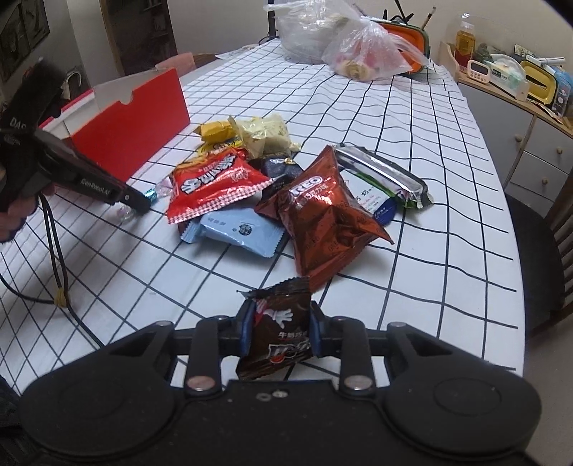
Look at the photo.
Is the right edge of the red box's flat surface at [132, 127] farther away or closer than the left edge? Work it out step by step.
Normal (right, down, forward): (0.93, 0.23, -0.30)
Result: Farther away.
